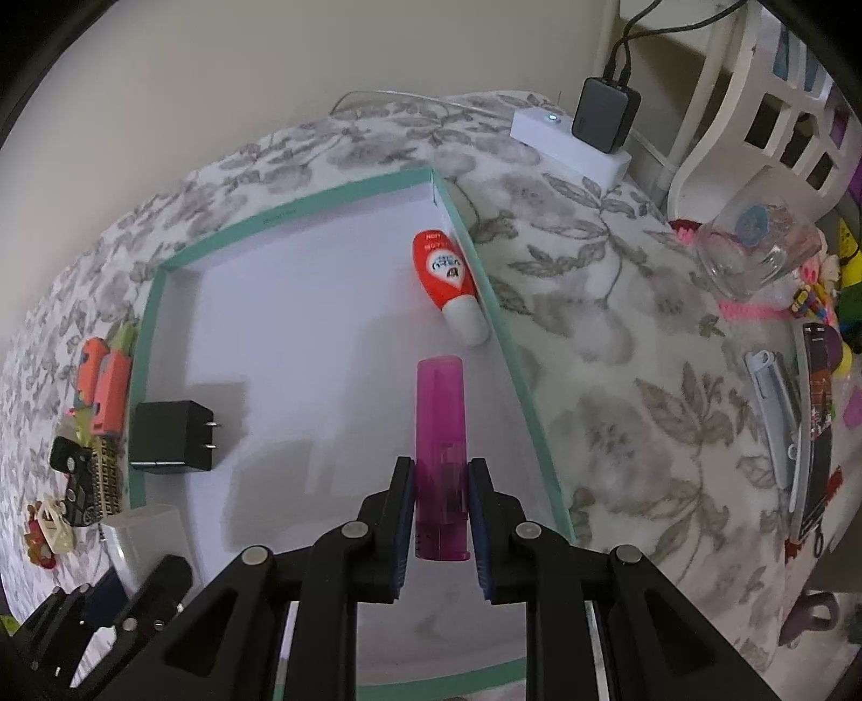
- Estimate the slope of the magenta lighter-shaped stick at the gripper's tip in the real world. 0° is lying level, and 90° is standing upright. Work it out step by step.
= Ends: lower (x=444, y=561); upper (x=437, y=356)
Axis, upper to lower (right, down, forward): [0.03, 0.92, -0.39]
Up: [-0.04, -0.43, -0.90]
Result: 2°.
